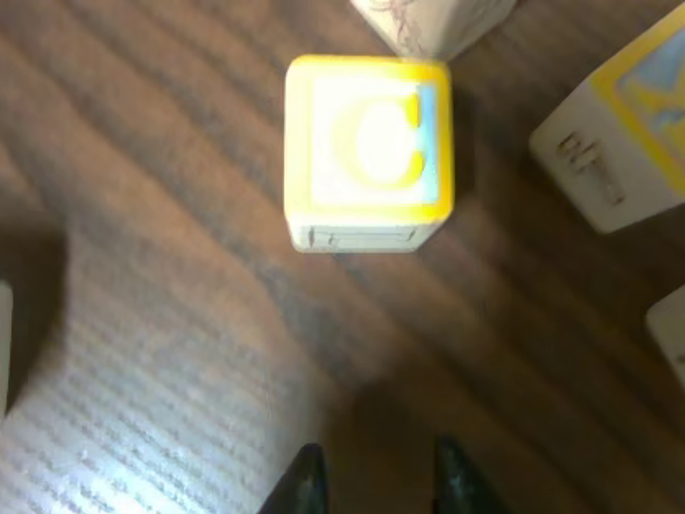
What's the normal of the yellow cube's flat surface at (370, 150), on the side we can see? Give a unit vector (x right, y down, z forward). [0.03, -0.16, -0.99]
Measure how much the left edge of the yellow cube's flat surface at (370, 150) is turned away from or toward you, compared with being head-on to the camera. Toward by 5°
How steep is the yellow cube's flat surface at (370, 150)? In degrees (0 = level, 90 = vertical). 1°
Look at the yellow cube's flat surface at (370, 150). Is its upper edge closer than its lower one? No
